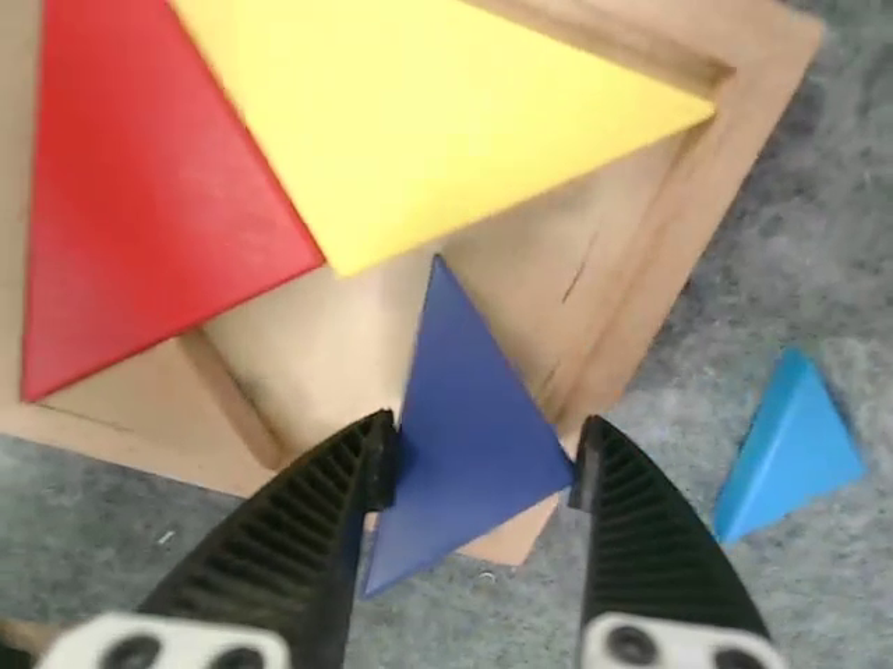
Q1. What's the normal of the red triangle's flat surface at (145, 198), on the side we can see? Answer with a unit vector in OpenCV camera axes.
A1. [-0.03, 0.43, -0.90]

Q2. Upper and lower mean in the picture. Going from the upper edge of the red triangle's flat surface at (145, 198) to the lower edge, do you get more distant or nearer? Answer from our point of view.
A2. more distant

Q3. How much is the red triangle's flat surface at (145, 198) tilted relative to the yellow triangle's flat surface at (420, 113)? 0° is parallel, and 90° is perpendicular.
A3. 1 deg

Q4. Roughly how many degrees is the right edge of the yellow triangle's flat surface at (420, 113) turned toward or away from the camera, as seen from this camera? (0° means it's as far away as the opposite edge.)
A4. 4 deg toward the camera

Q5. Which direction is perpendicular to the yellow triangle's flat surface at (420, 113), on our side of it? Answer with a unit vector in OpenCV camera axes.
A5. [-0.03, 0.42, -0.91]

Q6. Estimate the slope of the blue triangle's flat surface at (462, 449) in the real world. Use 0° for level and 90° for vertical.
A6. 17 deg

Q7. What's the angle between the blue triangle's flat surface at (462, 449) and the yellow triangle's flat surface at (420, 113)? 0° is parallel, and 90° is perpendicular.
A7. 15 deg

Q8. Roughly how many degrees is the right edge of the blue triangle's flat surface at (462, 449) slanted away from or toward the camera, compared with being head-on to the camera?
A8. 6 deg toward the camera

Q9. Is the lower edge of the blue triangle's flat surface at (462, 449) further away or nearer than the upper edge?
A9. further away

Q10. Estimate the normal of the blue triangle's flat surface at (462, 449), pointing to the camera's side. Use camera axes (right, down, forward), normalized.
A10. [-0.13, 0.19, -0.97]

